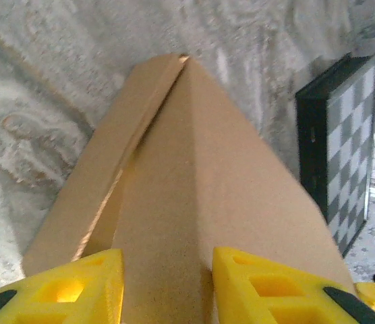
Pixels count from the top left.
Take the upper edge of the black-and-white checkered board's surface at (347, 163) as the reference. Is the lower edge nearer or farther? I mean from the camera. farther
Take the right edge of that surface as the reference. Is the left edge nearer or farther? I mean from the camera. nearer
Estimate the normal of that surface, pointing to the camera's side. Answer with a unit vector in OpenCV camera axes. (0.68, 0.20, -0.71)
